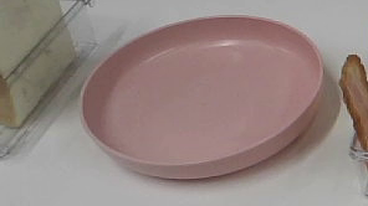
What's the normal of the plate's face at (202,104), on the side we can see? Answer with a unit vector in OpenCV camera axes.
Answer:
(-0.26, -0.76, -0.59)
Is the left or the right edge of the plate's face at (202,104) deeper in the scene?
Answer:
left
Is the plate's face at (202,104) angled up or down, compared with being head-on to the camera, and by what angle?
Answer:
52 degrees up
